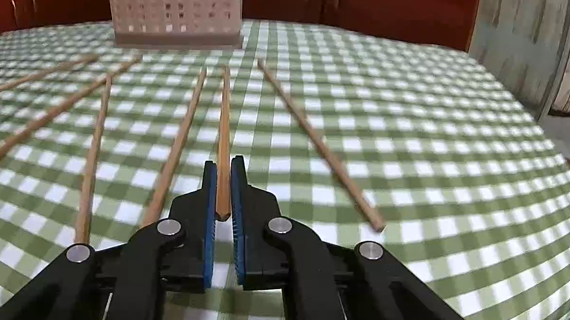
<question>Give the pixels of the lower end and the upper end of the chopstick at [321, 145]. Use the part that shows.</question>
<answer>[380, 231] and [256, 60]</answer>
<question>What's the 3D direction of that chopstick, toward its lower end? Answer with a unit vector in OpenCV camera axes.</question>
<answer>x=0.36, y=0.64, z=-0.68</answer>
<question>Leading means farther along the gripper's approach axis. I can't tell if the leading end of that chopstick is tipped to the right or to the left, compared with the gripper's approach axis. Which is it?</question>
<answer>left</answer>
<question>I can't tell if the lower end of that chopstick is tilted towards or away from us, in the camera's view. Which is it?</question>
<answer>towards</answer>
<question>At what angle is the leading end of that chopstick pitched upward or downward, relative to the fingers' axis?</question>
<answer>up by 14°</answer>
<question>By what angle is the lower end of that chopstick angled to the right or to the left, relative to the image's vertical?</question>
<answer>right by 36°</answer>
